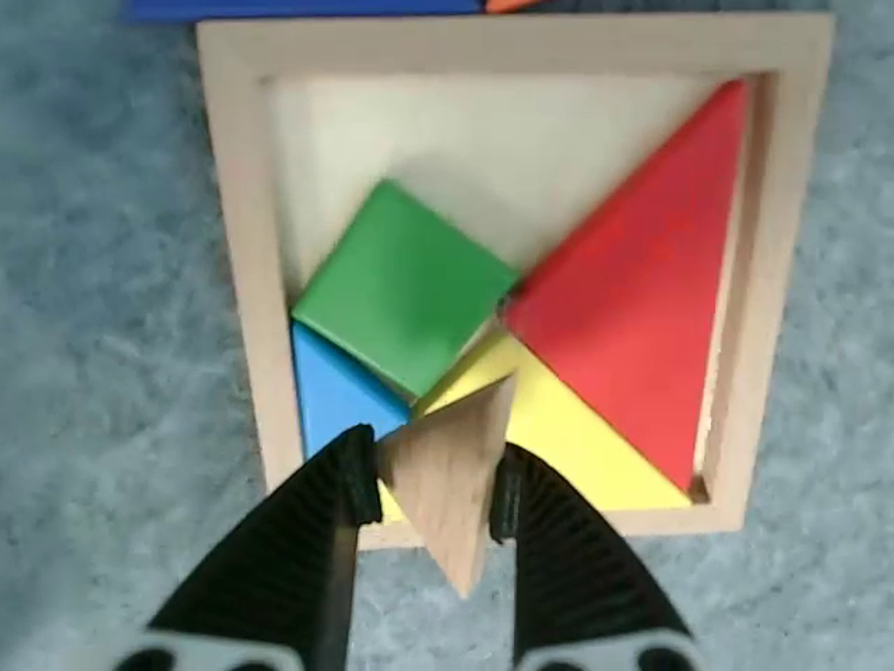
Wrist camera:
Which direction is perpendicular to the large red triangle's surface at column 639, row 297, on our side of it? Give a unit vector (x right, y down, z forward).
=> (0.07, 0.36, -0.93)
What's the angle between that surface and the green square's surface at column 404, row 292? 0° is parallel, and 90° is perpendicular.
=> 1 deg
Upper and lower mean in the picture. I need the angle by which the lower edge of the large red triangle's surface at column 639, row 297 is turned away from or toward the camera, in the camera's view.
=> away by 19 deg
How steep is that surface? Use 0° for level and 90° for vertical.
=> 1 deg
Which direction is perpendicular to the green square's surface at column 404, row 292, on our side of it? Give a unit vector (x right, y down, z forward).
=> (0.07, 0.36, -0.93)
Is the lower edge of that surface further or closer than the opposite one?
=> further
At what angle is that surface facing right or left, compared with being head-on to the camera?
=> 0 deg
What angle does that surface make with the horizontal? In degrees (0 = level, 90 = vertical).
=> 0 deg
